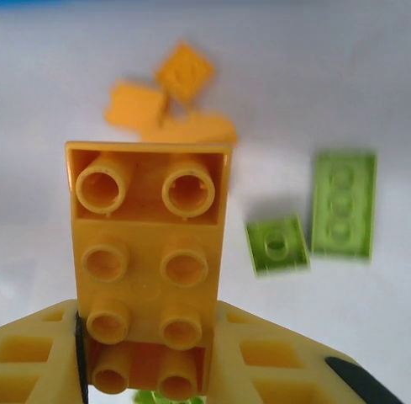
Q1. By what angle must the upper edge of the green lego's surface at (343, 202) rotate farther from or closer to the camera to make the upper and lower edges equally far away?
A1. turn it 2 deg closer to the camera

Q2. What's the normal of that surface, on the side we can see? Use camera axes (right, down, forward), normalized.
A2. [-0.18, -0.03, -0.98]

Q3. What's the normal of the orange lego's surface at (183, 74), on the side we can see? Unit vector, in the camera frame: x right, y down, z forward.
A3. [-0.10, 0.07, -0.99]

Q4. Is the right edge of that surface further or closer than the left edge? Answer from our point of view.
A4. closer

